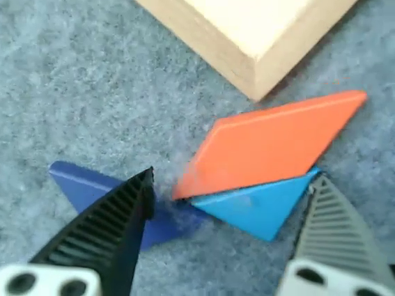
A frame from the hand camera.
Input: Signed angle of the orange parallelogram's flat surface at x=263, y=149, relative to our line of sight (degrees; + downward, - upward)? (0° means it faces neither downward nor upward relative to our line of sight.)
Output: 24
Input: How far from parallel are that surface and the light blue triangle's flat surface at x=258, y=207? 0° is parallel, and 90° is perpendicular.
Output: 1 degree
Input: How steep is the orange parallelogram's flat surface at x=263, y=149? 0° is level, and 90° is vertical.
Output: 3 degrees
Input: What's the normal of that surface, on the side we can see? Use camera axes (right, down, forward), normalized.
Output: (-0.05, 0.39, -0.92)
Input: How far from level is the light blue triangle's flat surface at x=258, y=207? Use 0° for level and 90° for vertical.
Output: 2 degrees
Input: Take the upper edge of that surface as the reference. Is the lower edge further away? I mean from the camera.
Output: Yes
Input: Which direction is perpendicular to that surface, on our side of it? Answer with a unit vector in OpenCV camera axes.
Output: (-0.02, 0.40, -0.92)
